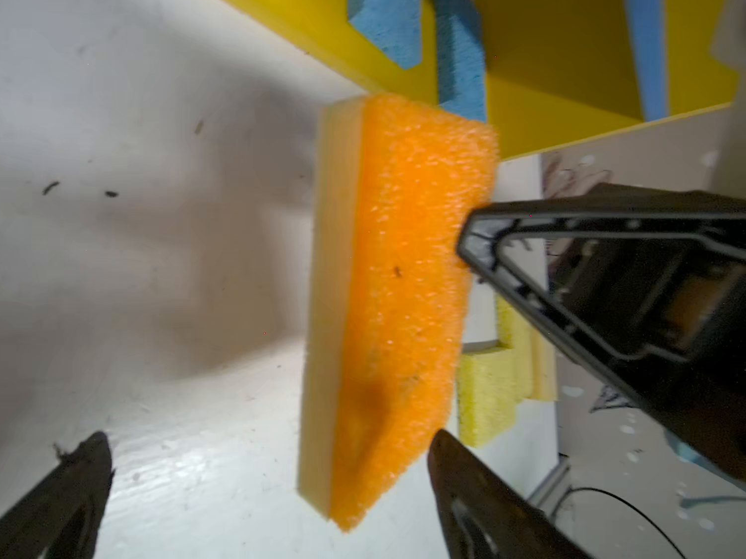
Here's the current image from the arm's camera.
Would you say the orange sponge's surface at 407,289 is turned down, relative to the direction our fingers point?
No.
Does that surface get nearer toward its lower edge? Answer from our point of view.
No.
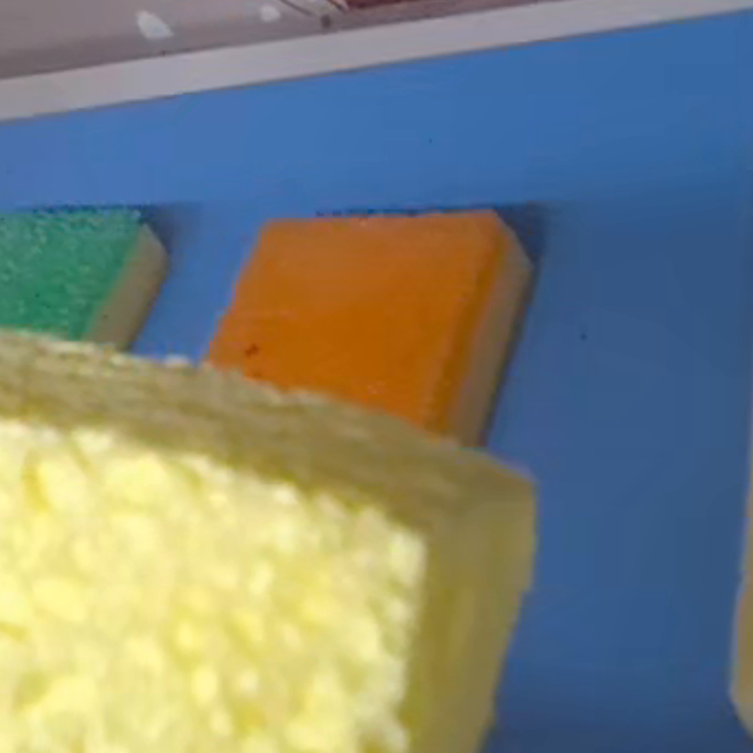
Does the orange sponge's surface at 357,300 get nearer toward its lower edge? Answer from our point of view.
Yes.
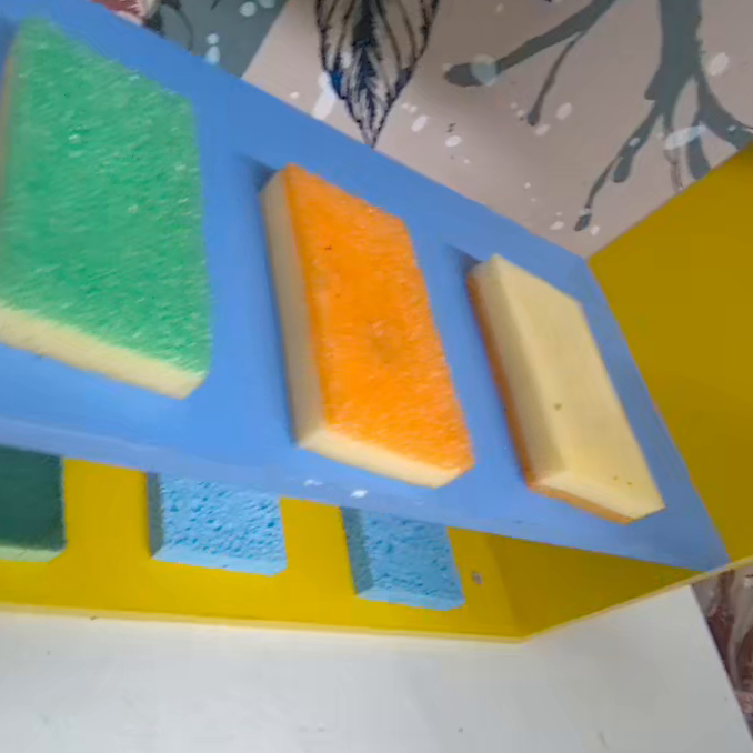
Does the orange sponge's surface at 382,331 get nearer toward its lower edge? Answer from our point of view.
Yes.
